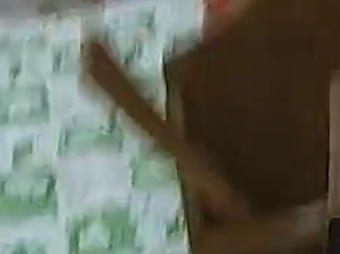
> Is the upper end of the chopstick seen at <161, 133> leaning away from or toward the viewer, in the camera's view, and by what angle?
48° toward.
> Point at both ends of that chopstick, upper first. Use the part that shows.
<79, 46> and <246, 218>
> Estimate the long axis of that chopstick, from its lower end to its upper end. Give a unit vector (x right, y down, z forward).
[-0.48, -0.50, -0.72]
